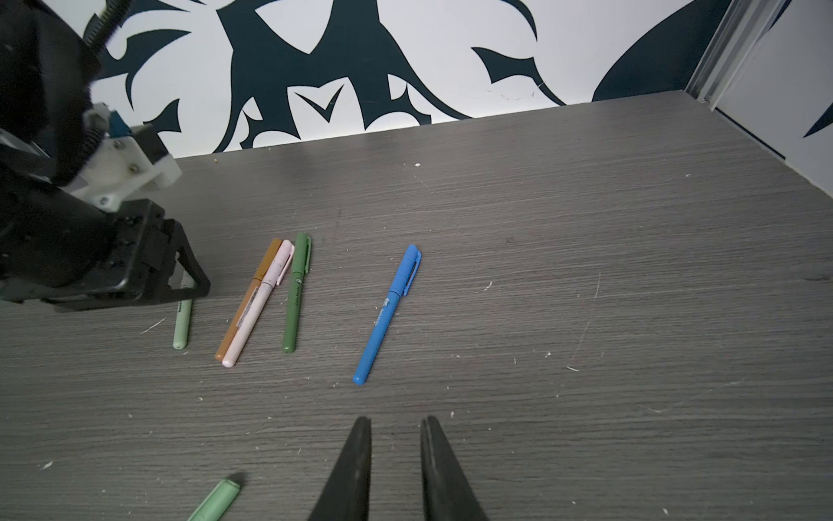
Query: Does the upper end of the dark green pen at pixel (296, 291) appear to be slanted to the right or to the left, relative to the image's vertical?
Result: Right
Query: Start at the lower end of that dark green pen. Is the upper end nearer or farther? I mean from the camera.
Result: Farther
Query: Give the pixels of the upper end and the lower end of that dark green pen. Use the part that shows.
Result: (304, 232) and (287, 352)
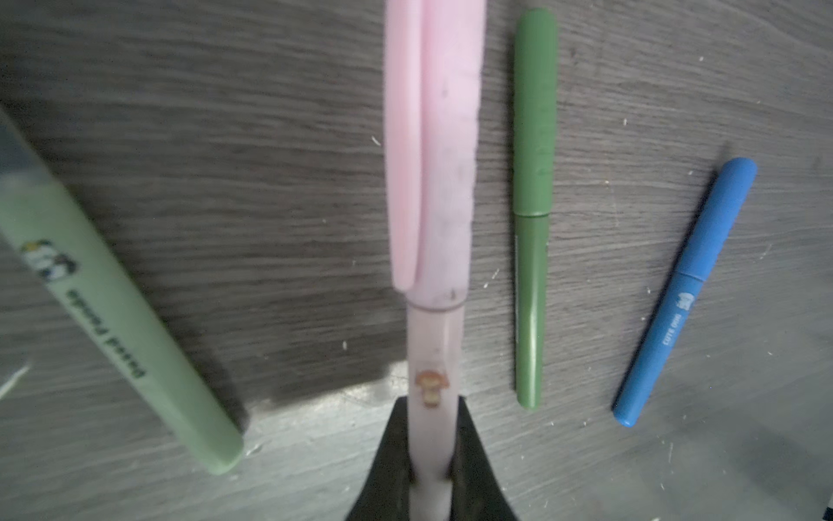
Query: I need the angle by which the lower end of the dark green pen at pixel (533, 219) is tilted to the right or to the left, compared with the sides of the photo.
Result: 2 deg left
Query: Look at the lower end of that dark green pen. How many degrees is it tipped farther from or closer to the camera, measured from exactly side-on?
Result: 17 deg farther
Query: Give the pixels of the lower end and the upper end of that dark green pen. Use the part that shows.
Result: (527, 408) and (539, 7)
